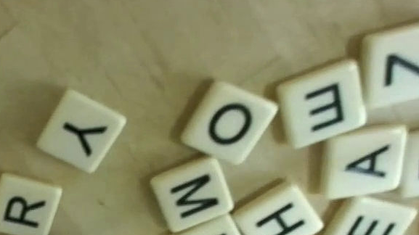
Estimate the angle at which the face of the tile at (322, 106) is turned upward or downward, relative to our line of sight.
downward by 17°

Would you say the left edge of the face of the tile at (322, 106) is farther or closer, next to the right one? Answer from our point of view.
closer

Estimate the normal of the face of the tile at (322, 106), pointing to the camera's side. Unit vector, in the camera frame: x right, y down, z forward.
[0.30, 0.26, -0.92]

